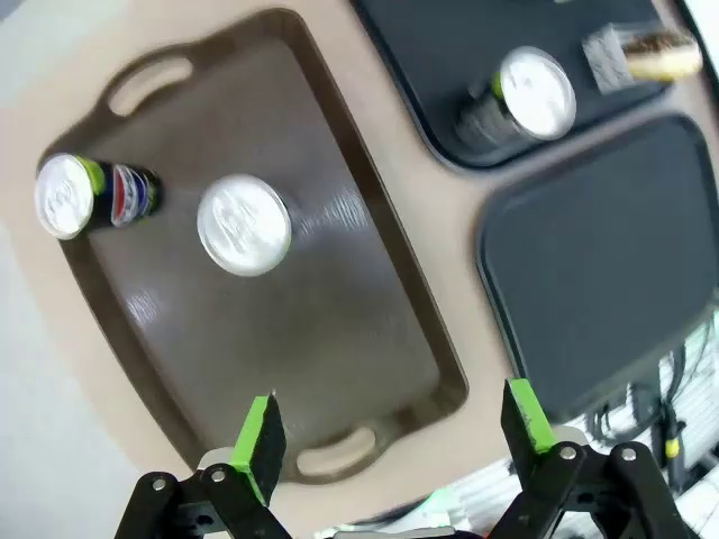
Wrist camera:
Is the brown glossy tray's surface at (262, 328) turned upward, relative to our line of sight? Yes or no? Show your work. Normal (right, down, forward): x=0.07, y=0.20, z=-0.98
Result: No
